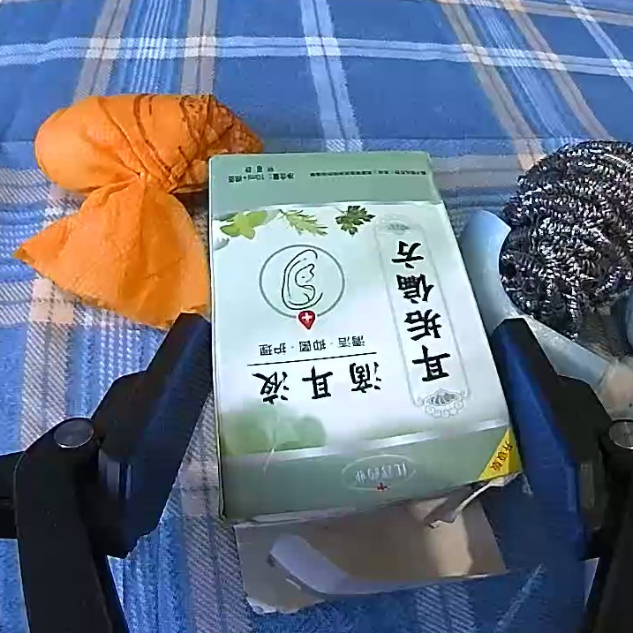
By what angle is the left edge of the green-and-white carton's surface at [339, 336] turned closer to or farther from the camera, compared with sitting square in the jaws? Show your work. Normal (right, down, forward): x=0.06, y=-0.42, z=-0.91
Line between the fingertips: x=1.00, y=0.01, z=-0.06
Result: 6° closer to the camera.
